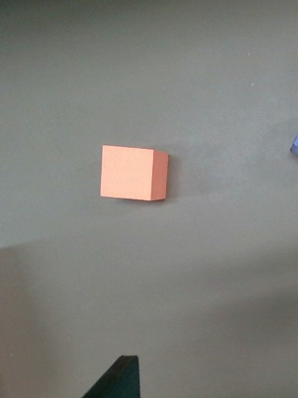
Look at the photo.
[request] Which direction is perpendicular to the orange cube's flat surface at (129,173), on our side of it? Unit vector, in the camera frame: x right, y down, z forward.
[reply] x=-0.31, y=0.03, z=-0.95
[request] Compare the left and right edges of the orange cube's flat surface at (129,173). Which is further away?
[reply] the left edge
